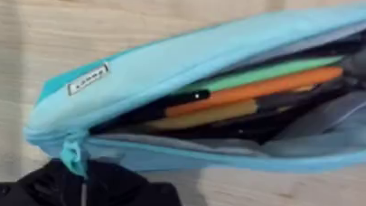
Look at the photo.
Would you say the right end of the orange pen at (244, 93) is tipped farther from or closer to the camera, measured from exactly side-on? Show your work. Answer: Ends: right (342, 69); left (165, 113)
Axis, left to right (right, down, forward): x=0.96, y=-0.23, z=0.17
Result: Farther from the camera
